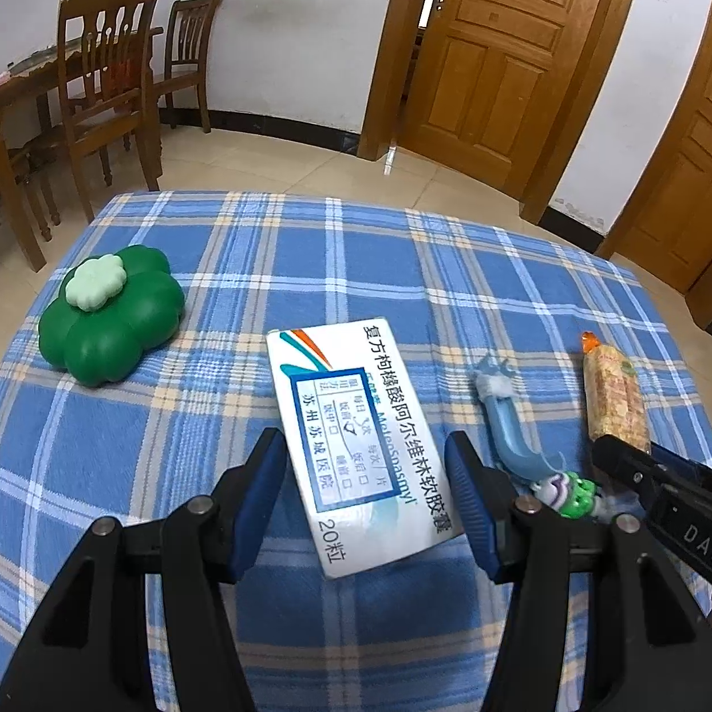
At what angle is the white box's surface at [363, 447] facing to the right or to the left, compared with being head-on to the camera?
12 deg right

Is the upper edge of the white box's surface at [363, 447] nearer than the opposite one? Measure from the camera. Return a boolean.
False

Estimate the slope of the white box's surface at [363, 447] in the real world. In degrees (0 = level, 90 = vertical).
5 deg

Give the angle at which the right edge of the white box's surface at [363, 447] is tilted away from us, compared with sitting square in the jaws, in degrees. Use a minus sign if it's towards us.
12

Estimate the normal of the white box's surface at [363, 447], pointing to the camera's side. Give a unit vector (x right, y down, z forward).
[0.19, -0.51, -0.84]

